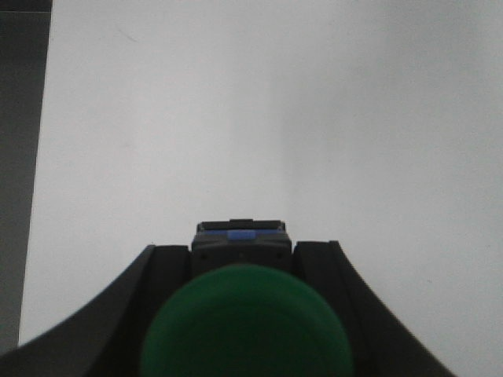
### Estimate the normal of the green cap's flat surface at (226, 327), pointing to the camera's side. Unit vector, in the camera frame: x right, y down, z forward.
(0.01, -0.50, -0.86)

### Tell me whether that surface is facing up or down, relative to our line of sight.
up

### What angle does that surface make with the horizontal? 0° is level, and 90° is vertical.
26 degrees

